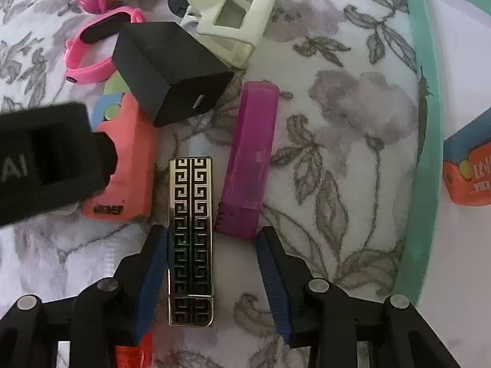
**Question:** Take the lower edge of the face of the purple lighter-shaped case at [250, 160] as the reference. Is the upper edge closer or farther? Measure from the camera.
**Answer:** farther

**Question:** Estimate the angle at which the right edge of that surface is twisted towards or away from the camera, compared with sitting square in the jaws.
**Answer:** 10° towards the camera

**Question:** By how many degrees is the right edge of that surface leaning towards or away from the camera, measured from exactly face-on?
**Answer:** 1° towards the camera

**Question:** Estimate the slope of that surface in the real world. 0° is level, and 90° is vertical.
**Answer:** 1°

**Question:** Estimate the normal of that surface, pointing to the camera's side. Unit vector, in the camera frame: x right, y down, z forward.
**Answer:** x=-0.04, y=-0.16, z=-0.99

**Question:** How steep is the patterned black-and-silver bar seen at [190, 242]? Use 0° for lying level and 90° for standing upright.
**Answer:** 1°

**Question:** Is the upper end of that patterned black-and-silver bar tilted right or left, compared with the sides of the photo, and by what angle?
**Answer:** 0°

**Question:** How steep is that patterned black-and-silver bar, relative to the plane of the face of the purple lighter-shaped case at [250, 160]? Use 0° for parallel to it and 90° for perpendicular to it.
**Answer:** 3°

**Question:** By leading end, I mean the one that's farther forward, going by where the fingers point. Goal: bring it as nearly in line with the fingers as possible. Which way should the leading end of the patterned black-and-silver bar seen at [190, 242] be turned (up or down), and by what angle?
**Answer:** turn it 58° down

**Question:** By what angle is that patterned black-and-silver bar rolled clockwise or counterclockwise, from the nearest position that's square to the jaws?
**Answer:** 0°

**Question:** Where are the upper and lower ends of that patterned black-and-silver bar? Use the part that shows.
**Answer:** [191, 156] and [191, 327]

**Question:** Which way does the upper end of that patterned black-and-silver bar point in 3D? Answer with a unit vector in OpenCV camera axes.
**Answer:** x=-0.04, y=-0.98, z=0.21

